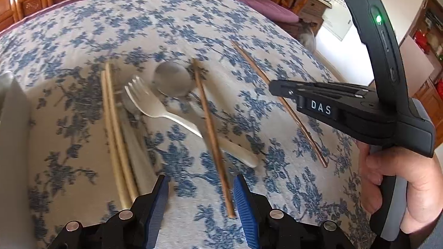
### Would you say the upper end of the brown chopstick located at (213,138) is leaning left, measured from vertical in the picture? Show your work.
Ends: upper (193,58); lower (232,218)
Result: yes

